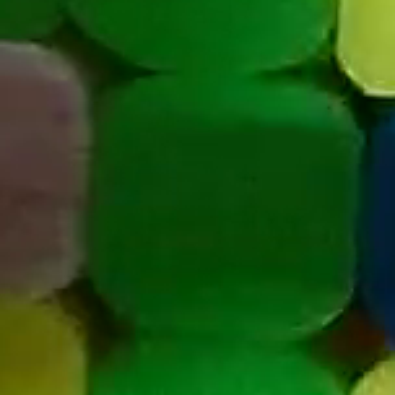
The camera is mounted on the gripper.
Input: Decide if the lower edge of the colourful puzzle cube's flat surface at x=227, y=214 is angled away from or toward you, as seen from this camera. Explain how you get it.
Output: Normal (right, down, forward): (-0.22, 0.15, -0.96)
Result: away
